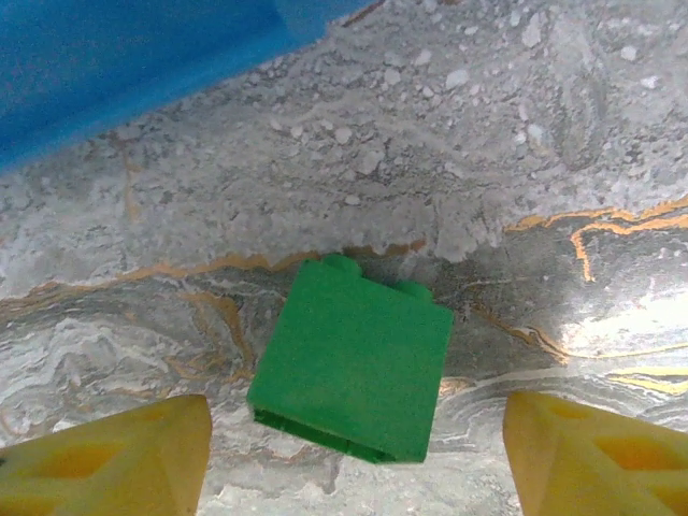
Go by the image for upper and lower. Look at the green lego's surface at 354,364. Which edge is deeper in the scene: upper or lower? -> upper
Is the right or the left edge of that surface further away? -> right
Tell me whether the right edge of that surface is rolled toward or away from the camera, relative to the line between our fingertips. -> away
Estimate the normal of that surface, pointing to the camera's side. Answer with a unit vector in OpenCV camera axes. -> (0.17, -0.44, -0.88)
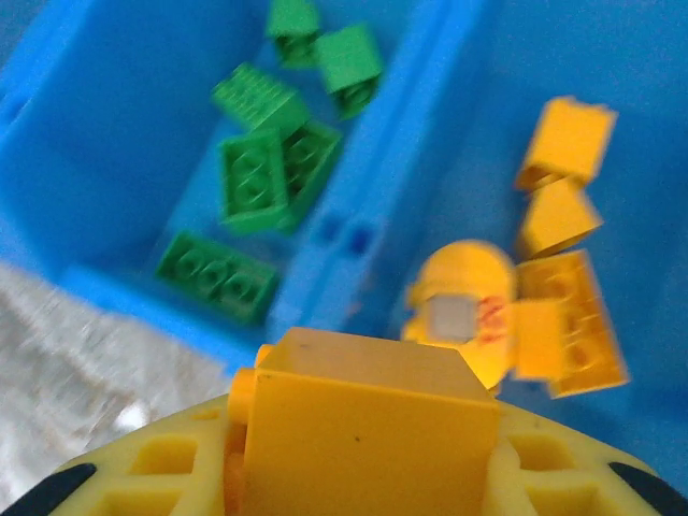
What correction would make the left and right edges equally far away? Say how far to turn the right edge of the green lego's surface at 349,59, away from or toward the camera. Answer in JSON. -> {"turn": "away", "degrees": 10}
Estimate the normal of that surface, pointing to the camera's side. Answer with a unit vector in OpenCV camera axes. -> (-0.15, -0.23, -0.96)
